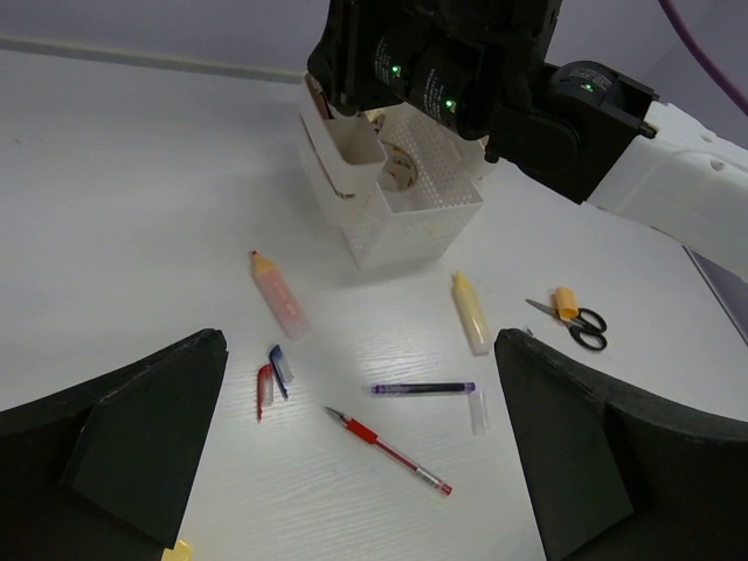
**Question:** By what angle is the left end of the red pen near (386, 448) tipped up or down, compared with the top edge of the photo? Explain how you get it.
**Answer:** Ends: left (325, 406); right (450, 493)
Result: Up by 35 degrees.

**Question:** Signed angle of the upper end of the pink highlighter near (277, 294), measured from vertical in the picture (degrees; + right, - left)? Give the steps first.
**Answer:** Ends: upper (252, 252); lower (301, 336)
Result: -30

